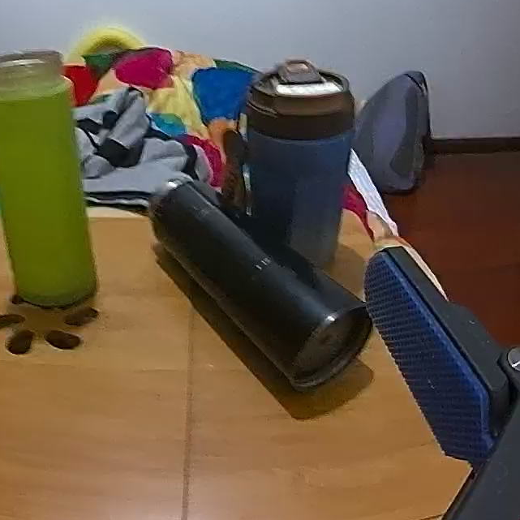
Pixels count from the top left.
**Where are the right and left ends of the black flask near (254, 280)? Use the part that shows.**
(351, 365) and (158, 191)

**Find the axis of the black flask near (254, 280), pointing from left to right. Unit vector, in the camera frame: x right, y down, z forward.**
[0.58, 0.50, -0.64]

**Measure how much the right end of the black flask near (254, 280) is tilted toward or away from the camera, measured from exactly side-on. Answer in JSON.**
{"direction": "toward", "degrees": 42}

